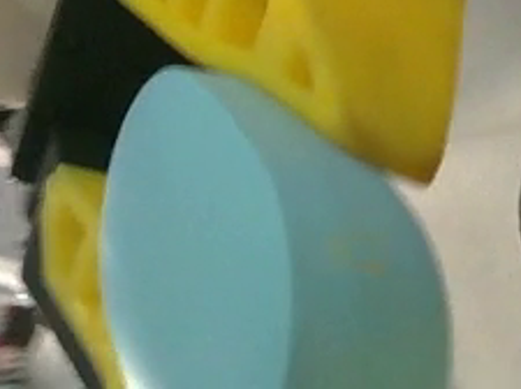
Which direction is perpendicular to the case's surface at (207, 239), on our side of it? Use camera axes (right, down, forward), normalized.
[-0.85, -0.06, -0.52]
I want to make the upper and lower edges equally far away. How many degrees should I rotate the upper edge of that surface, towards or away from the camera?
Turn it towards the camera by 6°.
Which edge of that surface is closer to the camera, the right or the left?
Right.
